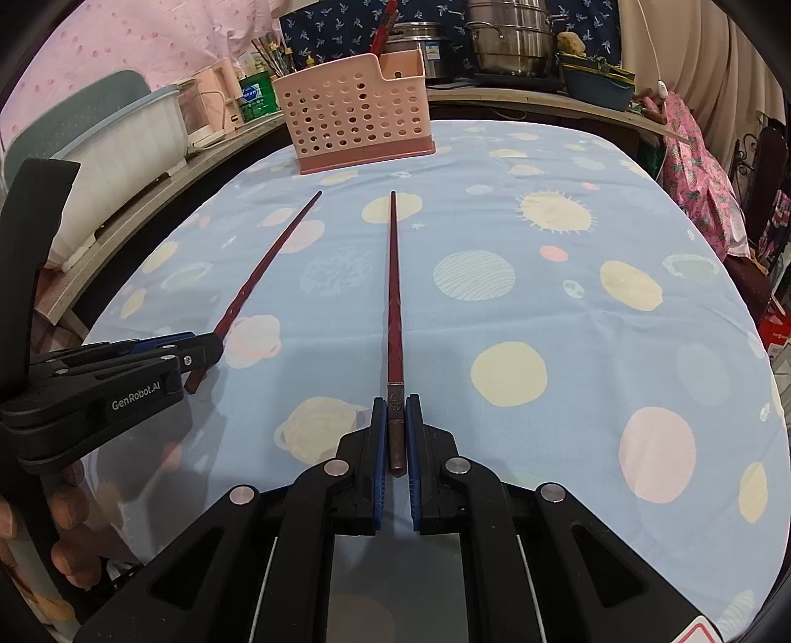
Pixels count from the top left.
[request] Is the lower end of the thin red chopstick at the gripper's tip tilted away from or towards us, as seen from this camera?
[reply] Towards
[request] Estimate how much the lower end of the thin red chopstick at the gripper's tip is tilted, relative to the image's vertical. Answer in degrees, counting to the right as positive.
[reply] 1
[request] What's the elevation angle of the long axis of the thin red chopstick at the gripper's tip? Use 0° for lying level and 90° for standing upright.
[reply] 3°
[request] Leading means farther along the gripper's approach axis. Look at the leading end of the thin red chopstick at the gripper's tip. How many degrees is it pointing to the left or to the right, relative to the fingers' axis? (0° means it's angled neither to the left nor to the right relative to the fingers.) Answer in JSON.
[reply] {"direction": "left", "degrees": 1}
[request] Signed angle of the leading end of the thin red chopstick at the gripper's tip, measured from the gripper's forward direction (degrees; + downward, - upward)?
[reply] -33
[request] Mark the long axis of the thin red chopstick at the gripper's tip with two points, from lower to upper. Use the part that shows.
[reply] x=397, y=476 and x=393, y=191
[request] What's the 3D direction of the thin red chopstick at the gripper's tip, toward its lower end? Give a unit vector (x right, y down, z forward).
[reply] x=0.01, y=0.71, z=-0.70
